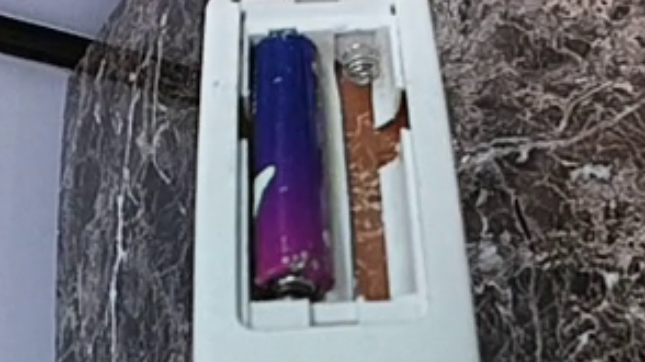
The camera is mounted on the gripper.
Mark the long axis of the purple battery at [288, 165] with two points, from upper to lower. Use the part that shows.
[285, 31] and [292, 298]
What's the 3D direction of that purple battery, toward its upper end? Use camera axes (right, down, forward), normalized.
(-0.04, -0.83, 0.55)
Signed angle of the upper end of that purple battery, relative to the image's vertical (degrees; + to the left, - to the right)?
1
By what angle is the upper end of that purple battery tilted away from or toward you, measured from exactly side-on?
Away from me by 36 degrees
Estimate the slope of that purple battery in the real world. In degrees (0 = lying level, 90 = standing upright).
4 degrees
